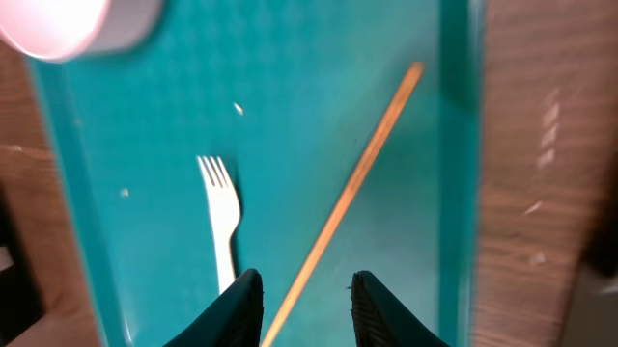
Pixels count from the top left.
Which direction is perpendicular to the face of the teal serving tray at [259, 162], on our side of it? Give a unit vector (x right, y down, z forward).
(-0.35, 0.24, -0.91)
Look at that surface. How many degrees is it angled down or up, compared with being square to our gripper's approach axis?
10° up
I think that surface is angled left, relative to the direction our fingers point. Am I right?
Yes
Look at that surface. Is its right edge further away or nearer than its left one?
Nearer
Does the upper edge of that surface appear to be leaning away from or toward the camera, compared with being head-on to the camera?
Toward the camera
